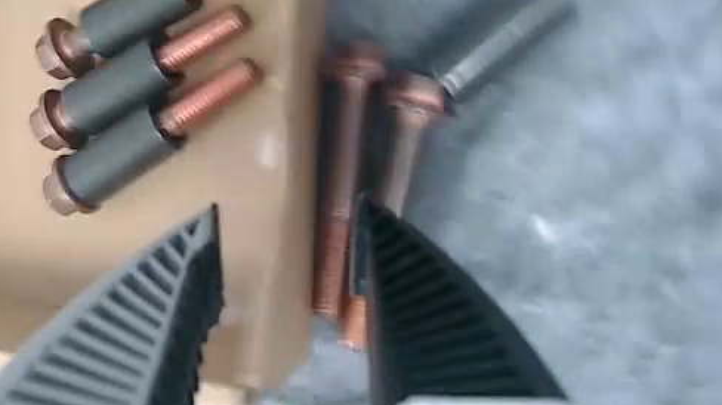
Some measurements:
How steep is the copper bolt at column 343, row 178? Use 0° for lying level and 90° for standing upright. 6°
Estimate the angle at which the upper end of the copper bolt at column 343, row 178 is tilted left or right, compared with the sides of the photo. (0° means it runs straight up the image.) Right by 7°
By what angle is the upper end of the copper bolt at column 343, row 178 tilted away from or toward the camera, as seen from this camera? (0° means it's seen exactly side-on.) Toward the camera by 12°
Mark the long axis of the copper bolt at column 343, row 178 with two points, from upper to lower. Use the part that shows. column 360, row 42 and column 325, row 317
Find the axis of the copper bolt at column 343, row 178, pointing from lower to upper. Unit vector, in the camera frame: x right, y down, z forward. [0.13, -0.97, -0.23]
